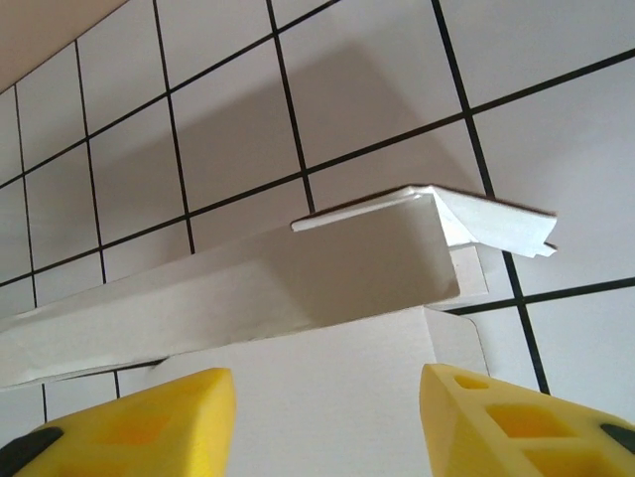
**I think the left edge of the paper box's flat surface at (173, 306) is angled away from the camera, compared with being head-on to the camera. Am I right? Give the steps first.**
Normal (right, down, forward): x=-0.45, y=-0.06, z=-0.89
Result: Yes

